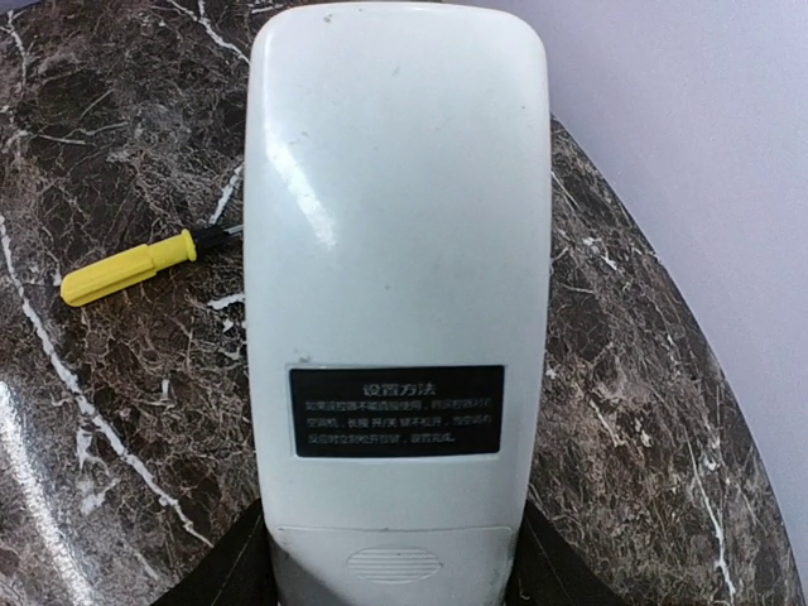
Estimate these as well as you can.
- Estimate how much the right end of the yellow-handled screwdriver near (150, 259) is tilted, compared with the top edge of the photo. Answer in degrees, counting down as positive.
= -21
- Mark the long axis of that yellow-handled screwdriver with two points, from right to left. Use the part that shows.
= (241, 226) and (61, 295)
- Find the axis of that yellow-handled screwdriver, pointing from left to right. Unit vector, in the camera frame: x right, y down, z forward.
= x=0.78, y=-0.36, z=0.51
